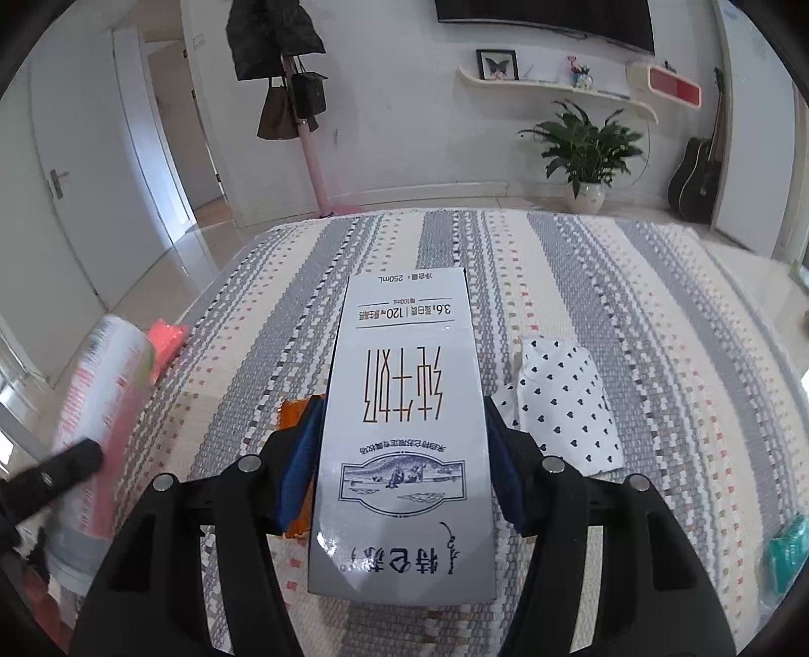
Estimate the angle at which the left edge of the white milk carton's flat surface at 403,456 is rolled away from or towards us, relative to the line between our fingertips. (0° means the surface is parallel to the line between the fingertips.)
7 degrees away

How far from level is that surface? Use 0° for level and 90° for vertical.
7 degrees

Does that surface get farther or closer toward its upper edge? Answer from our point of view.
farther

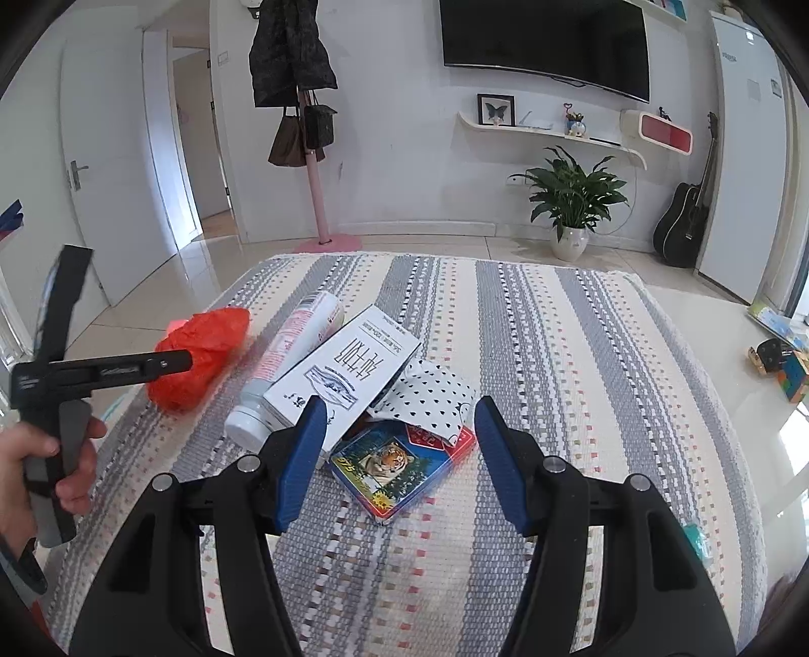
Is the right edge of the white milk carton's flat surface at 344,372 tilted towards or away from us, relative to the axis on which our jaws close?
away

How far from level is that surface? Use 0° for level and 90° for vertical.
31 degrees

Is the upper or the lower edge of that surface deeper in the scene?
upper

